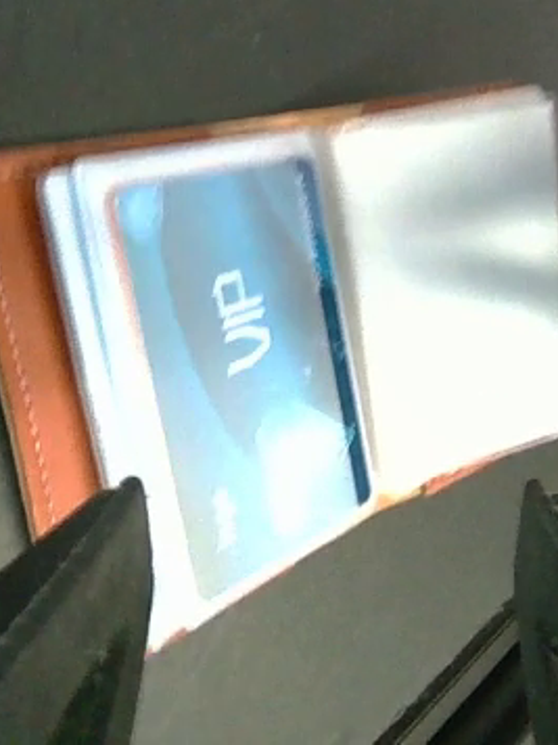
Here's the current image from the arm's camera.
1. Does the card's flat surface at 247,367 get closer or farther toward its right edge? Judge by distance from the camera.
Farther.
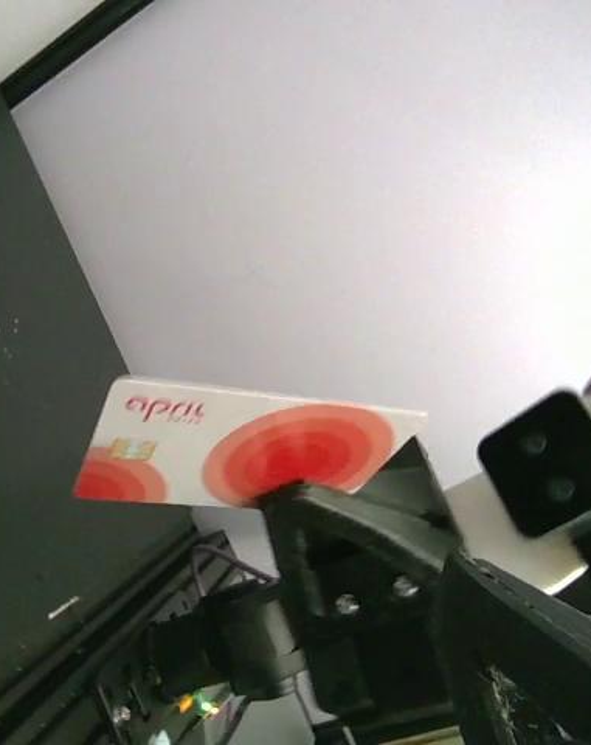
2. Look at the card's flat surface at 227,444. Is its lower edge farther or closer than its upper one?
Farther.
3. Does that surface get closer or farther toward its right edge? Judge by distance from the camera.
Farther.
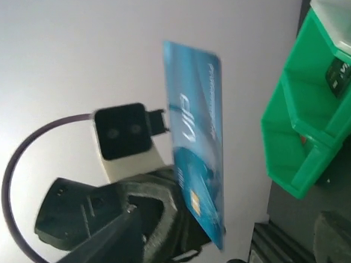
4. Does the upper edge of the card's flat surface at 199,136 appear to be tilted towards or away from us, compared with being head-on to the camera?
Towards us.
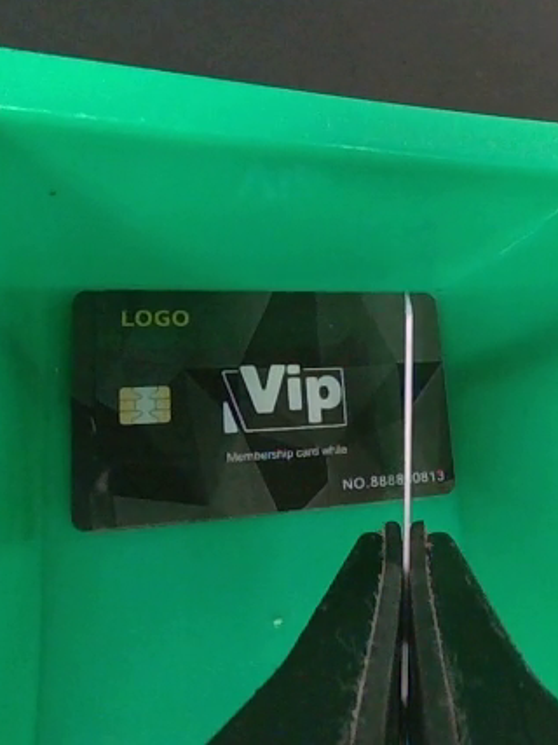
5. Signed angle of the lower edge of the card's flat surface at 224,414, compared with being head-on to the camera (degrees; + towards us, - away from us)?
8
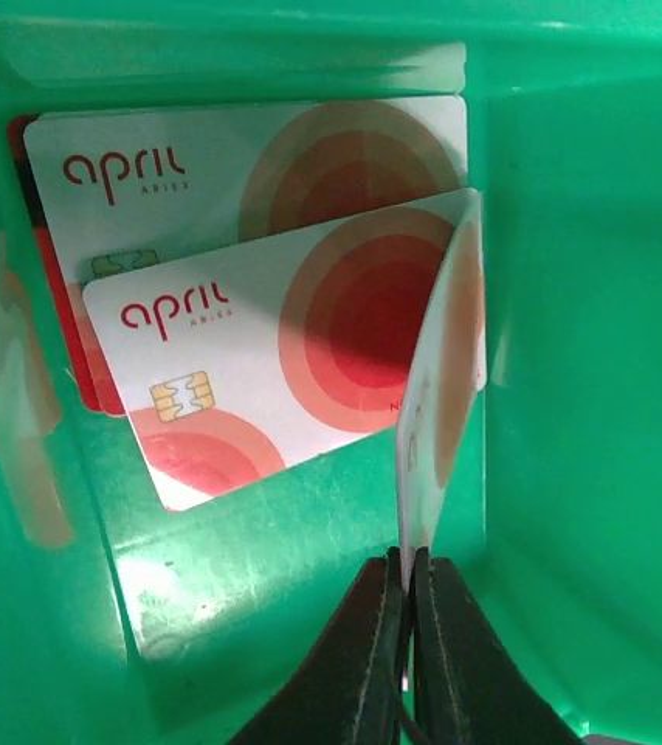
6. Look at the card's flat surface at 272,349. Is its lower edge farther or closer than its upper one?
Farther.
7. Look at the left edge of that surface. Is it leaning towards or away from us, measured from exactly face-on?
Towards us.
